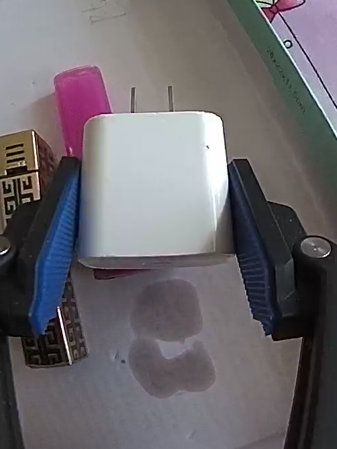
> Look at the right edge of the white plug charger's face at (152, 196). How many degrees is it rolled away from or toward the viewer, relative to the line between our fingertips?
1° toward the viewer
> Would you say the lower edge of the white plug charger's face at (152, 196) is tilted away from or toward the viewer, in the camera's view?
toward the viewer
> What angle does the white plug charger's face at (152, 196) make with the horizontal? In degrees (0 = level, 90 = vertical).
7°
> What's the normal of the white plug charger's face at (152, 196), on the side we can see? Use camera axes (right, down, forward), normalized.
(0.02, -0.19, -0.98)
